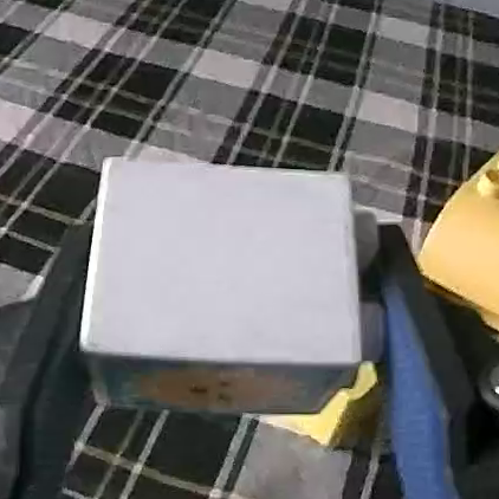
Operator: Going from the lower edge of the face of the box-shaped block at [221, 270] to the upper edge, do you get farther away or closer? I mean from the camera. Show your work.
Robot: Normal (right, down, forward): [0.06, -0.46, -0.89]
Result: Farther away
